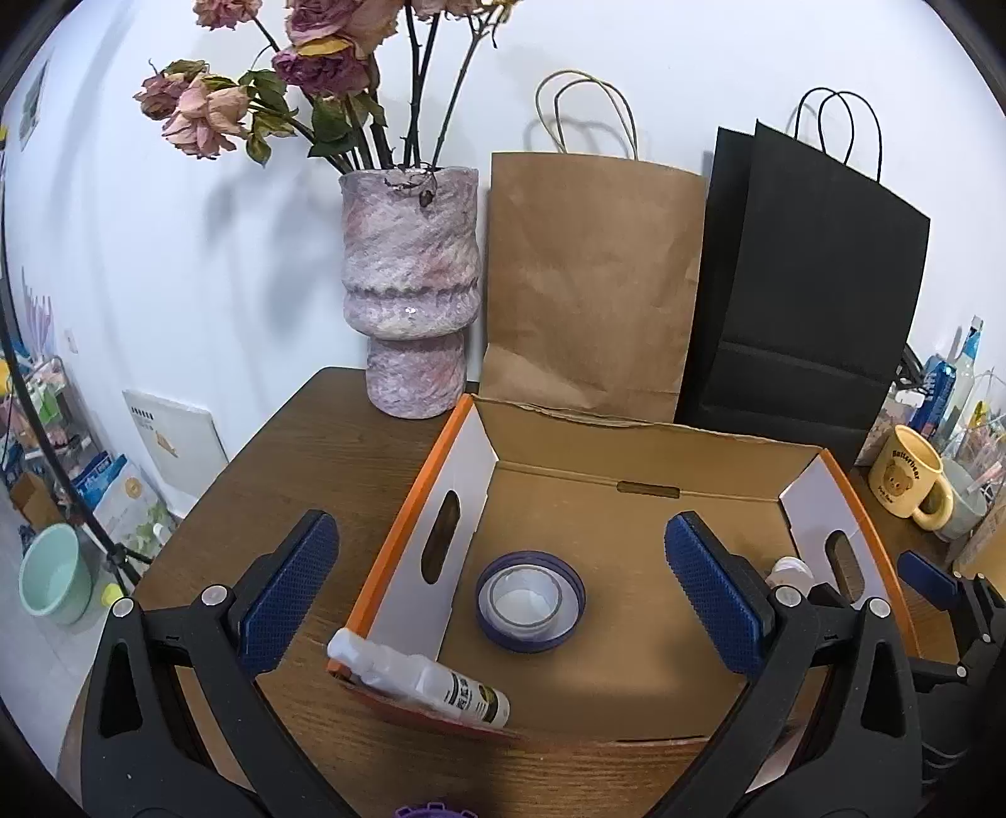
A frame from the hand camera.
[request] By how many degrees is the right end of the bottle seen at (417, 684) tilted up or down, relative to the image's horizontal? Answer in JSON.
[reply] {"direction": "down", "degrees": 22}
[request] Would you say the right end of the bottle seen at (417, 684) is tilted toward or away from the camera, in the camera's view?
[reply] Away
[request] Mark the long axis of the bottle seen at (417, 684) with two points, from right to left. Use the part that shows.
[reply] (510, 716) and (329, 641)
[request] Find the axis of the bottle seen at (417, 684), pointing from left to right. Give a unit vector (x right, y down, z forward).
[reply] (0.70, 0.64, 0.31)
